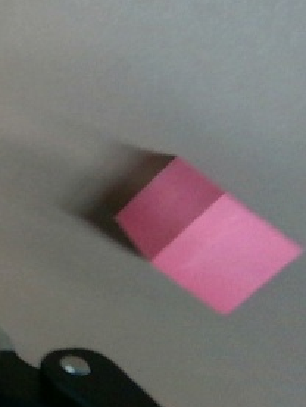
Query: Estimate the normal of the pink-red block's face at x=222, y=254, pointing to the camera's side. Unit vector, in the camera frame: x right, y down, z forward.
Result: x=0.36, y=0.43, z=-0.83
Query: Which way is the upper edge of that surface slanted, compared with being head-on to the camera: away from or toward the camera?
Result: toward the camera
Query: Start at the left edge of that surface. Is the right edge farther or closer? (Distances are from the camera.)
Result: farther
